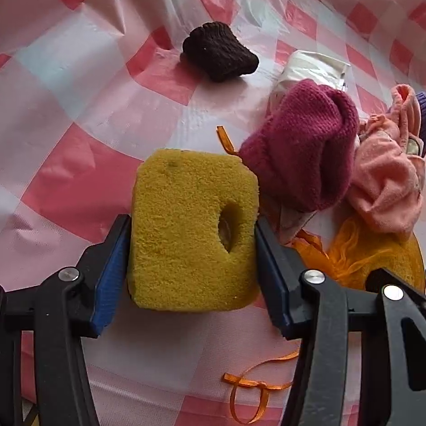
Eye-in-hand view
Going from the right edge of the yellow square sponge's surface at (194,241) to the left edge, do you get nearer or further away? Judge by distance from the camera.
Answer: nearer
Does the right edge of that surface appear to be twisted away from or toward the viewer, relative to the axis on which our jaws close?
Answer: away from the viewer
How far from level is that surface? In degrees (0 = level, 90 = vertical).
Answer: 10 degrees
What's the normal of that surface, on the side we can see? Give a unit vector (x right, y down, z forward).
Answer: [0.24, -0.22, -0.94]
